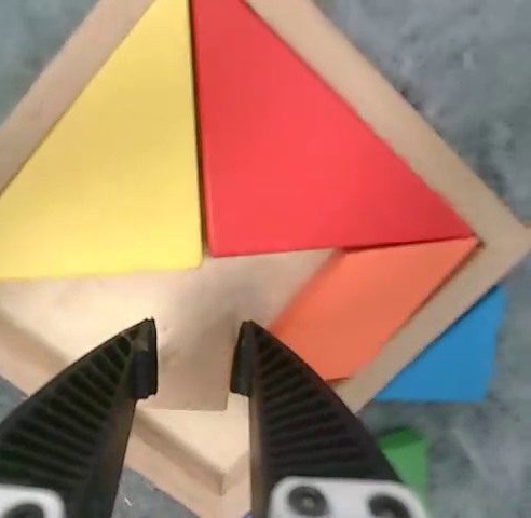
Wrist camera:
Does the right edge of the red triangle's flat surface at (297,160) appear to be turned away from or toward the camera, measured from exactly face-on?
Away.

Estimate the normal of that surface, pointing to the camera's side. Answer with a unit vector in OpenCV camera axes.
[0.18, 0.24, -0.95]

